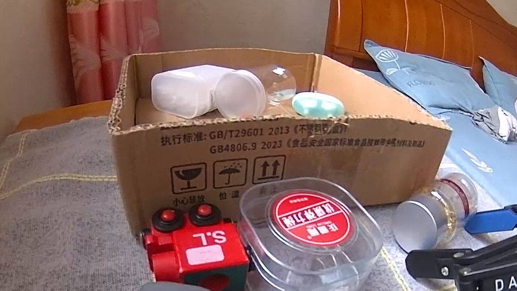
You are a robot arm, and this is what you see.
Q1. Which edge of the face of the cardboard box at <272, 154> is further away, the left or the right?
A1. right

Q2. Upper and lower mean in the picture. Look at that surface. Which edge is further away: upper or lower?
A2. lower

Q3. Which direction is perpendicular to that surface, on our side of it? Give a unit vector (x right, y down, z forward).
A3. (0.33, 0.44, -0.83)

